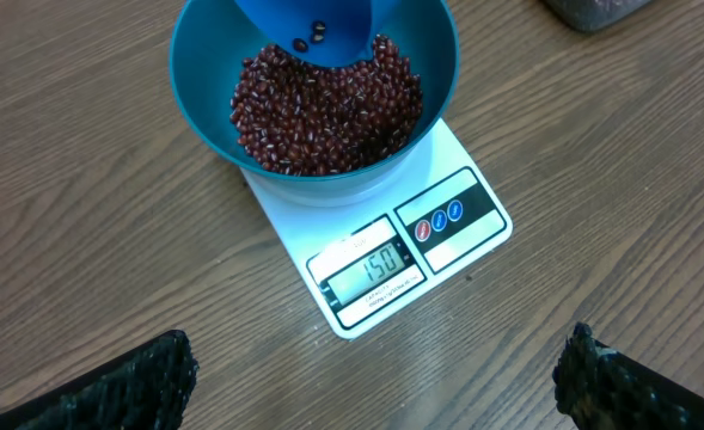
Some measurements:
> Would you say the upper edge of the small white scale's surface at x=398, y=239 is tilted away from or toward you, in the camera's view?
away
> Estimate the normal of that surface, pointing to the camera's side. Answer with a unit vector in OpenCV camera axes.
x=-0.01, y=-0.20, z=-0.98
